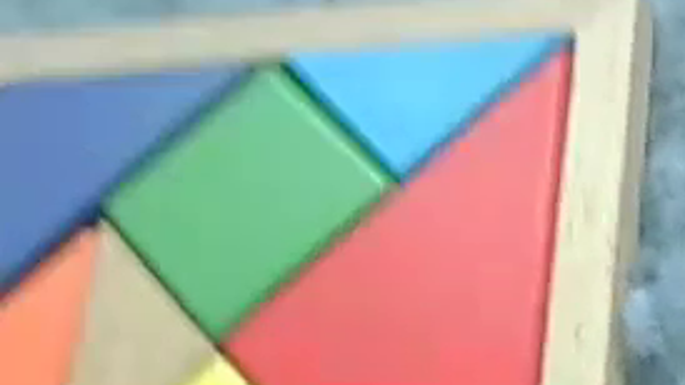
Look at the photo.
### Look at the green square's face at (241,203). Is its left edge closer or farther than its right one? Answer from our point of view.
Farther.

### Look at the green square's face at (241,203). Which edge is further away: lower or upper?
Upper.

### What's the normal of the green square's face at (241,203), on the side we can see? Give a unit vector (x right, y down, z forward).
(-0.48, -0.49, -0.73)

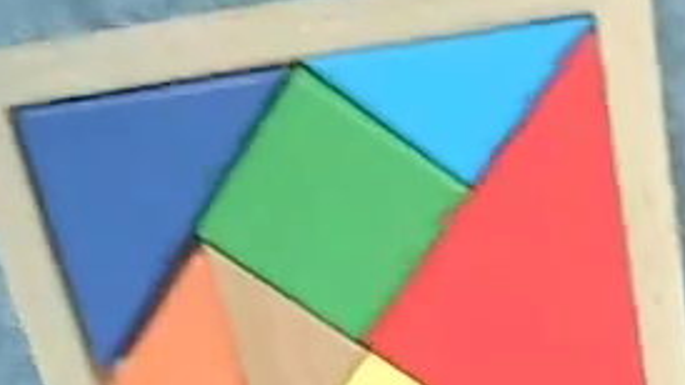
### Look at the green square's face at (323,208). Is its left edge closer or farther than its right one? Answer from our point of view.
Farther.

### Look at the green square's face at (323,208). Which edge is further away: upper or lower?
Lower.

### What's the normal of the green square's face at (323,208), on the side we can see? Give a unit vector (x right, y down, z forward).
(-0.25, 0.19, -0.95)

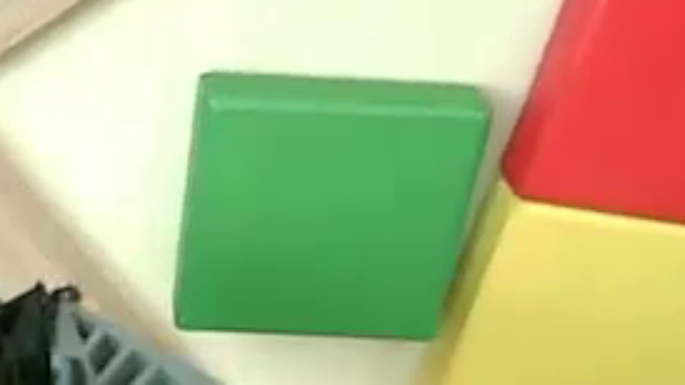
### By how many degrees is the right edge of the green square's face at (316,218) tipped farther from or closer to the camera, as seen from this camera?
9° farther.

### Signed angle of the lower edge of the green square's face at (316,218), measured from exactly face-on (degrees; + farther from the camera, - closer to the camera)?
31

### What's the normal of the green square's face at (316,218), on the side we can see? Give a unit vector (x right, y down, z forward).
(0.15, 0.49, -0.86)

